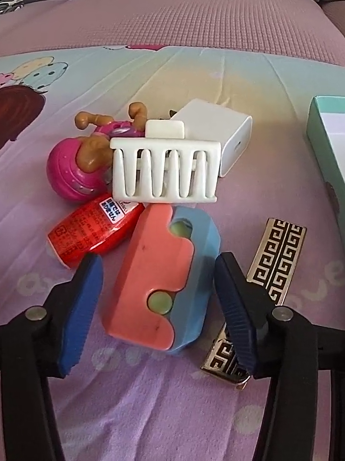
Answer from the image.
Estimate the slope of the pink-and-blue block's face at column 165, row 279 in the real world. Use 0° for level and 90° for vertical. 6 degrees
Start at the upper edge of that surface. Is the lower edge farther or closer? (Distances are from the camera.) closer
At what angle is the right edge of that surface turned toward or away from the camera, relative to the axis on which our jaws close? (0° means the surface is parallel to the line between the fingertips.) toward by 6 degrees
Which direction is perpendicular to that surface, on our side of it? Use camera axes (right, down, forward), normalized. x=-0.05, y=-0.42, z=-0.91
